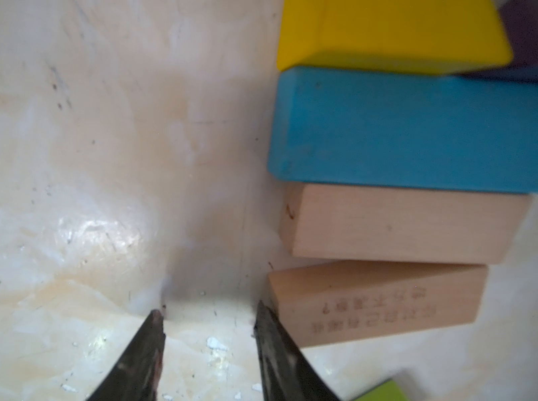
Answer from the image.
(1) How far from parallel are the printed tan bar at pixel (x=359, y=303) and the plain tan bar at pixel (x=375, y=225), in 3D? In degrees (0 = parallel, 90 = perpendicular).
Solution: 8 degrees.
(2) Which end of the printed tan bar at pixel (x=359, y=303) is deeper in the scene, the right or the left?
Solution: Right.
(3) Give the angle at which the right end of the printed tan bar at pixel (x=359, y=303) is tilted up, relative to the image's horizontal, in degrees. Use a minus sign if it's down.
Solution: 5
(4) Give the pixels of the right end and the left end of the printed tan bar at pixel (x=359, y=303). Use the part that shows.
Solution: (x=502, y=291) and (x=264, y=311)
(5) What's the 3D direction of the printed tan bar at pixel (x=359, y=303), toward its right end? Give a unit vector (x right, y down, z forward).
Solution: (0.97, -0.09, 0.22)
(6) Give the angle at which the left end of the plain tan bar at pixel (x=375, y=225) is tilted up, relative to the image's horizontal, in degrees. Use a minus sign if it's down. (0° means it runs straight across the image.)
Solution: 2
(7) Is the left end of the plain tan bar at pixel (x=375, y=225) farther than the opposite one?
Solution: No.
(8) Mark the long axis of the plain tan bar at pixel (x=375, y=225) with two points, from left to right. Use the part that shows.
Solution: (x=279, y=222) and (x=536, y=230)
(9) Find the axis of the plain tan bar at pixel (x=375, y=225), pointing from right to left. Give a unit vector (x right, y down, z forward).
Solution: (-0.96, -0.03, -0.29)
